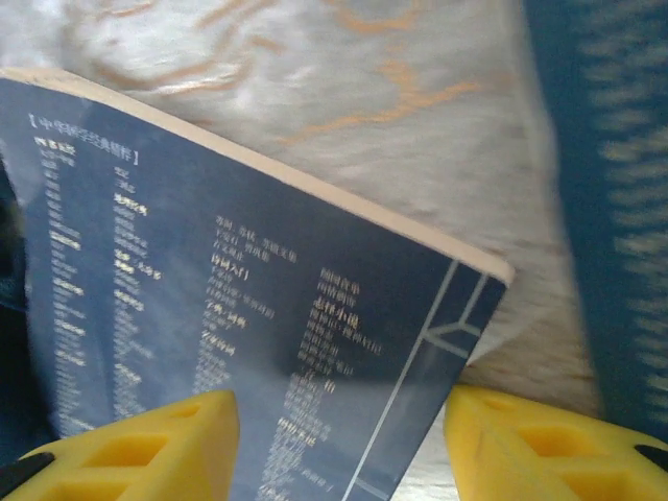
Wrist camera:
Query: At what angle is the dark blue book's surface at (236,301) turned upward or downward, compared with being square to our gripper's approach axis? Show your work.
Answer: Normal (right, down, forward): (-0.36, 0.35, -0.87)
Fingers: (0.01, -0.44, 0.90)
Result: 4° up
